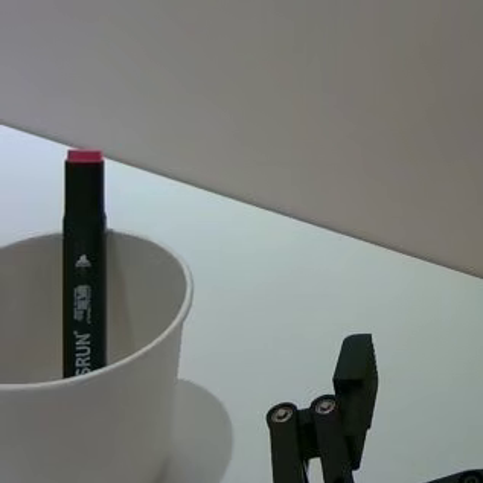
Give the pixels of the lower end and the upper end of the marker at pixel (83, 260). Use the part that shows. (82, 374) and (84, 150)
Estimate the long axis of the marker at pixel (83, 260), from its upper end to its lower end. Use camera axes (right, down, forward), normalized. (0.01, 0.99, 0.14)
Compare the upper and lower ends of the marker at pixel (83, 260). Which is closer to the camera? Upper.
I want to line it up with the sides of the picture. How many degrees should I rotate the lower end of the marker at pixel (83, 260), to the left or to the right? Turn it 1 degree right.
